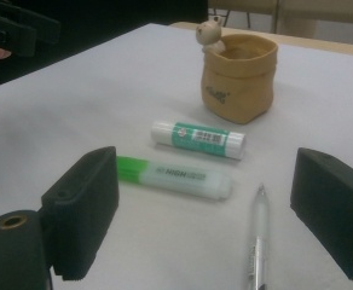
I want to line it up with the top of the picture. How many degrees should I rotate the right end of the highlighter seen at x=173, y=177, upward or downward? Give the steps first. Ends: right x=230, y=189; left x=115, y=165
Result: Turn it upward by 12°
